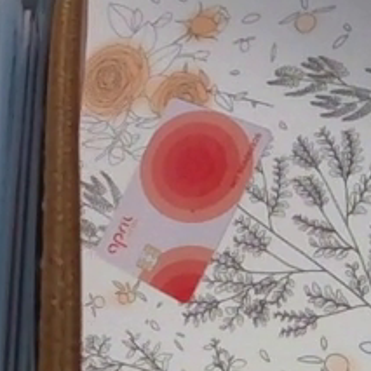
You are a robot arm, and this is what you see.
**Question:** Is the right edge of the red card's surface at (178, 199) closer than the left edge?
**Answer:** Yes.

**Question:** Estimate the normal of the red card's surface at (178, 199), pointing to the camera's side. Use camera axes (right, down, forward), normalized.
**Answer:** (-0.38, -0.25, -0.89)

